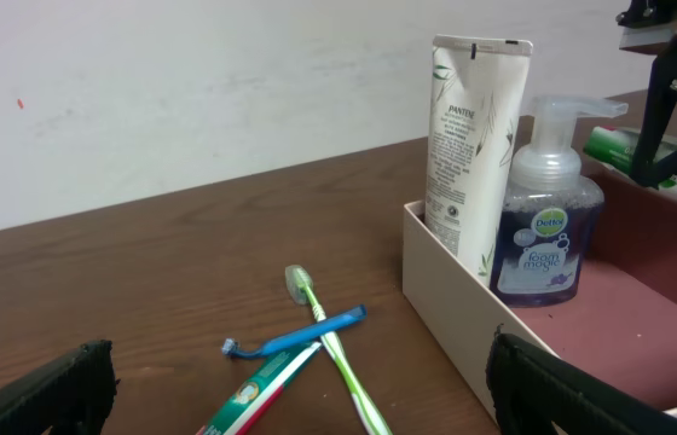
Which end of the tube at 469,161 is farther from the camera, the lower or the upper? lower
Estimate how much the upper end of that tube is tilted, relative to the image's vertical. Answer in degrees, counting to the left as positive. -5
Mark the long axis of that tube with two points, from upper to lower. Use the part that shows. 481,31 and 458,281
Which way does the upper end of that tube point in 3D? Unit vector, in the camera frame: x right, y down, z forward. (-0.03, -0.92, -0.39)
